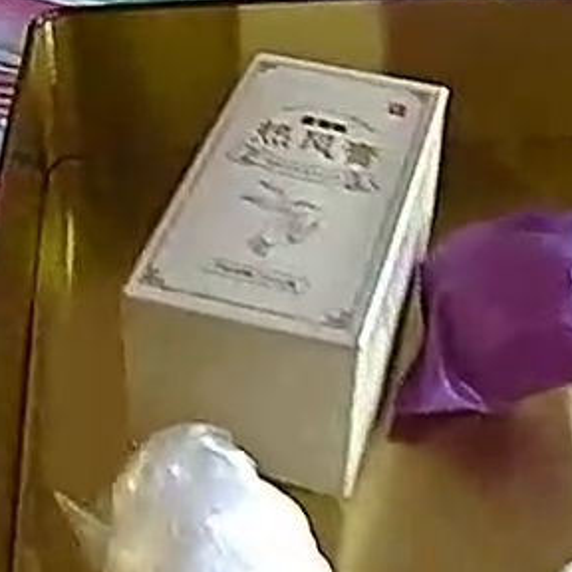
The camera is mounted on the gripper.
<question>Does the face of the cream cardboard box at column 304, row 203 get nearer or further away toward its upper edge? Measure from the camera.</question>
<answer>Further away</answer>
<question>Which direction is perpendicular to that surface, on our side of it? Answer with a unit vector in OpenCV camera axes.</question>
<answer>[0.04, -0.71, -0.70]</answer>
